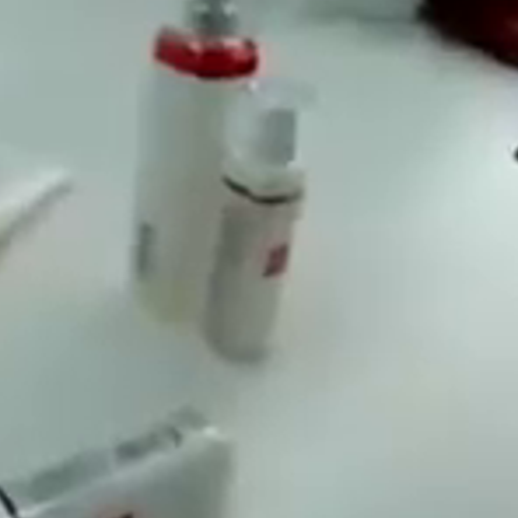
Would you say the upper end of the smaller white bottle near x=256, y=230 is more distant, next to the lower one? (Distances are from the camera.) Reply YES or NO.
NO
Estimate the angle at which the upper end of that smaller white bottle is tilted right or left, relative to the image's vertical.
9 deg right
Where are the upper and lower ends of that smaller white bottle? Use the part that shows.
x=276, y=101 and x=234, y=359
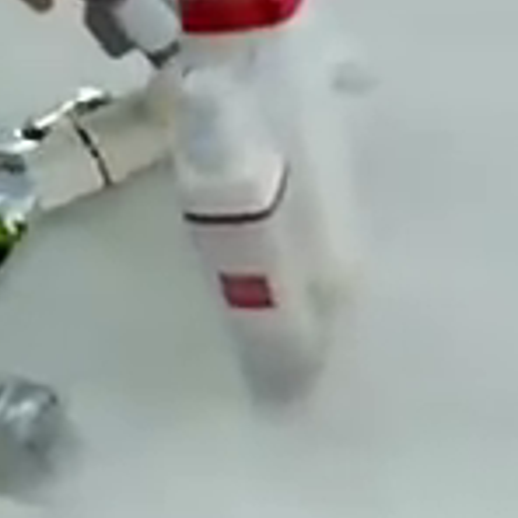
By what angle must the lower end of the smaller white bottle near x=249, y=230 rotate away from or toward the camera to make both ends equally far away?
turn it 38 deg toward the camera
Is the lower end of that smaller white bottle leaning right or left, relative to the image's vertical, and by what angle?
16 deg right
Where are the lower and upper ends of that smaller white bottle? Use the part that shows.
x=294, y=393 and x=203, y=68
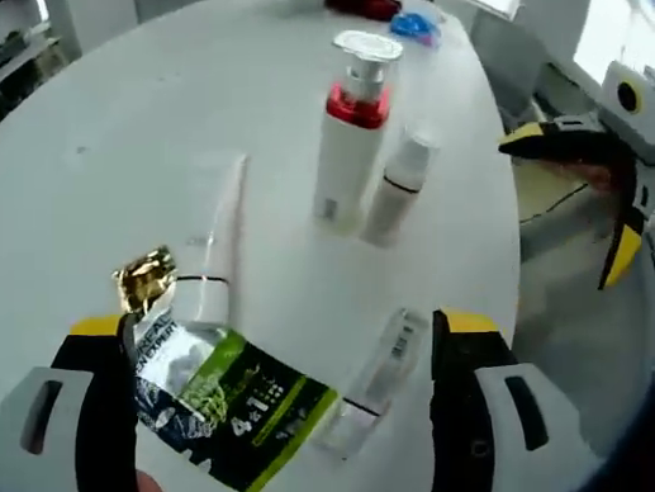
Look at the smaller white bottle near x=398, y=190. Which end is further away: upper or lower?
the lower end
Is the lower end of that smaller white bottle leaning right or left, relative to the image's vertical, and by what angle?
22 deg left
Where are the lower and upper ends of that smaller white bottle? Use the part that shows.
x=374, y=245 and x=420, y=134
